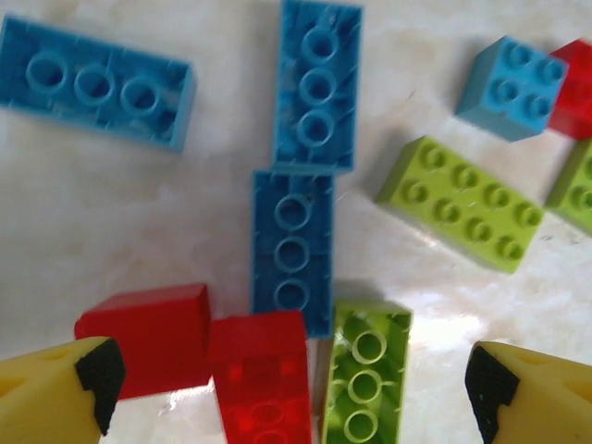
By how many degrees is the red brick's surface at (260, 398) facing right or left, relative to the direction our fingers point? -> Right by 6 degrees
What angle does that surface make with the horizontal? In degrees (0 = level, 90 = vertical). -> 19 degrees
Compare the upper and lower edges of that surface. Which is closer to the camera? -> The upper edge
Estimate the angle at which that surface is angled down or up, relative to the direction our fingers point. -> Up by 6 degrees
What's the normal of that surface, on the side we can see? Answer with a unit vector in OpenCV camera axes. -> (0.12, 0.34, -0.93)
